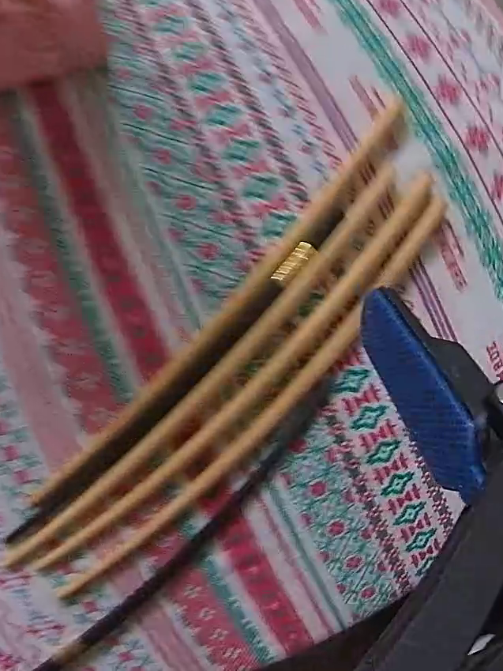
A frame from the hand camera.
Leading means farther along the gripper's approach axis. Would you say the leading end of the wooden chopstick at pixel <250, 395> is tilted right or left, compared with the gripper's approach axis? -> Right
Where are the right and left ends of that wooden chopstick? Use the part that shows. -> <433, 179> and <34, 572>
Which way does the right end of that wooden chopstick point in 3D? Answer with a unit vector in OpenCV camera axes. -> (0.69, -0.72, 0.11)
